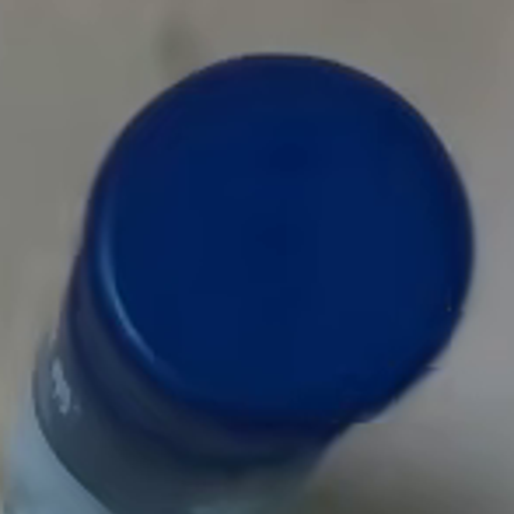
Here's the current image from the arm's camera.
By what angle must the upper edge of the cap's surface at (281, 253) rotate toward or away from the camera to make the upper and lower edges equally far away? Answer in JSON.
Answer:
{"turn": "toward", "degrees": 17}
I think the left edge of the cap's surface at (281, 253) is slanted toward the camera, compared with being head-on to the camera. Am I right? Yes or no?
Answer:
yes
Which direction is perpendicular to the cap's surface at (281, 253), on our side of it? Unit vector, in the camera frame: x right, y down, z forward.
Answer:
[0.21, -0.28, -0.94]
